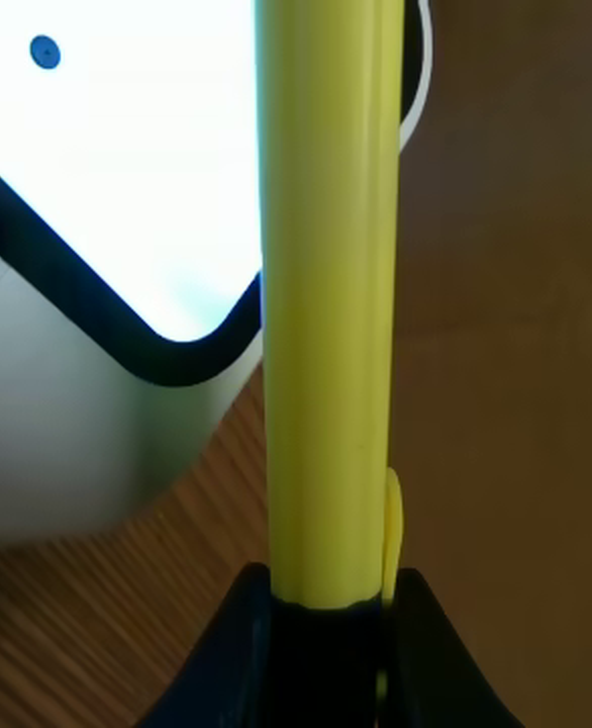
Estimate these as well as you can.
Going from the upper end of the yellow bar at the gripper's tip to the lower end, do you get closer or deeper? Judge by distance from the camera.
Deeper
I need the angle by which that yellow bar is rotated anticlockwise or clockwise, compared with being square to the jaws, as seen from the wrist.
0 degrees
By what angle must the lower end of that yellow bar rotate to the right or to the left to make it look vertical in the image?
0 degrees
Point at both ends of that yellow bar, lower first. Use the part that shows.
<331, 607> and <326, 0>
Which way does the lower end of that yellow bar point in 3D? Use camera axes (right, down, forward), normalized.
(0.02, 0.94, 0.34)
